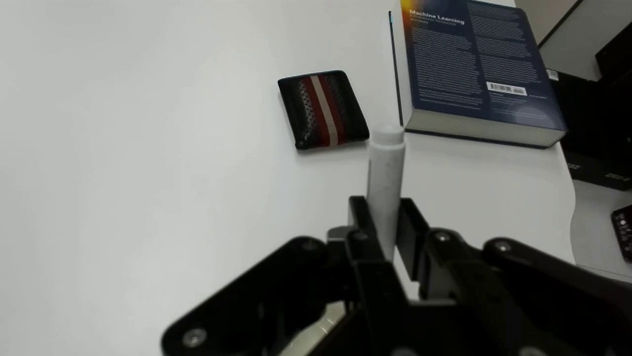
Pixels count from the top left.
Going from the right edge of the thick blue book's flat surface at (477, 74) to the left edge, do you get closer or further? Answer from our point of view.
Closer.

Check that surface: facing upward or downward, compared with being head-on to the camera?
Up.

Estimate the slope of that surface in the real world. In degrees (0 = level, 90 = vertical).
0°.

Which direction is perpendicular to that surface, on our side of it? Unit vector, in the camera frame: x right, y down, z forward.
x=0.17, y=-0.48, z=-0.86

